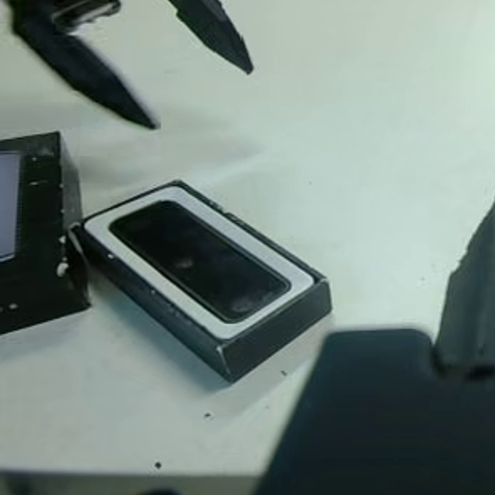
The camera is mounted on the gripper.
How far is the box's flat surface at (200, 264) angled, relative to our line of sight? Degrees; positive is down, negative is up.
-47
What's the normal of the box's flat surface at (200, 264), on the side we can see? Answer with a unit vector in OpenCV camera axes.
x=-0.16, y=-0.74, z=-0.66
